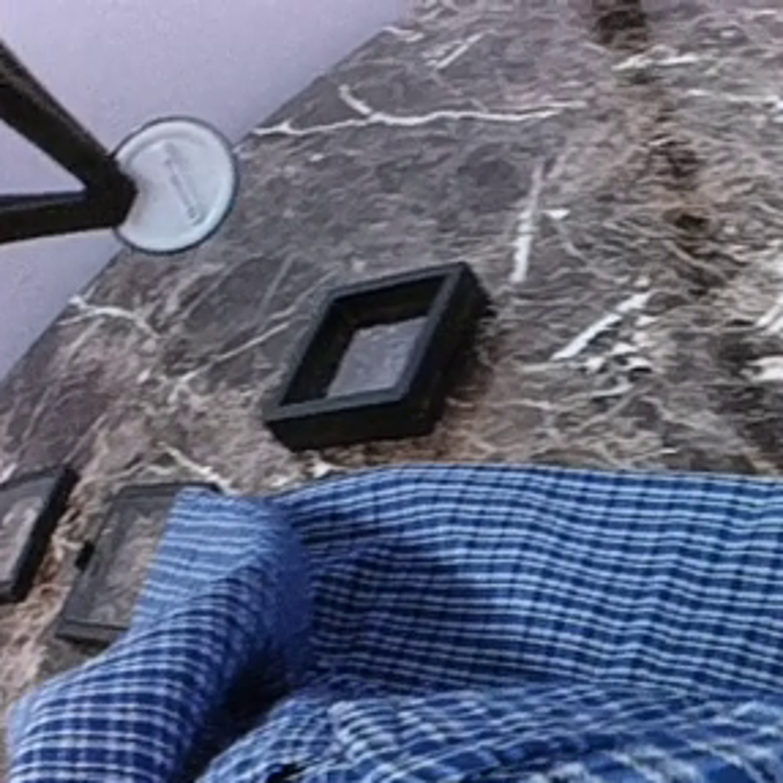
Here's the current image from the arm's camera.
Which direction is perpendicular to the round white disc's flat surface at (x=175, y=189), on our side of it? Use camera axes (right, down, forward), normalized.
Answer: x=0.26, y=0.42, z=-0.87
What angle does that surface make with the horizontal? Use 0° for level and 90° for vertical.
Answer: 85 deg
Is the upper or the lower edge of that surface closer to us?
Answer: the upper edge
